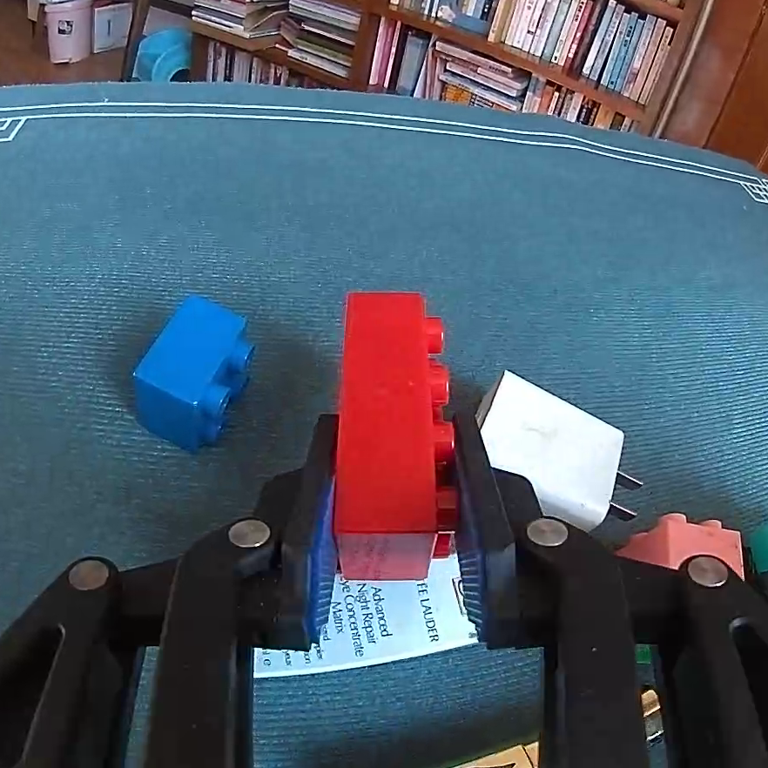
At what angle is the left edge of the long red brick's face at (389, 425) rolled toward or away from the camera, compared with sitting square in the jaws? 0 deg.
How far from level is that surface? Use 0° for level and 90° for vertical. 11 deg.
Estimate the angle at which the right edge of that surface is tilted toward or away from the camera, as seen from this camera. 1 deg away.
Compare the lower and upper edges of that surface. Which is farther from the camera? Upper.
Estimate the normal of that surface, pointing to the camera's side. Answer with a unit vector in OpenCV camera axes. (0.01, -0.61, -0.79)
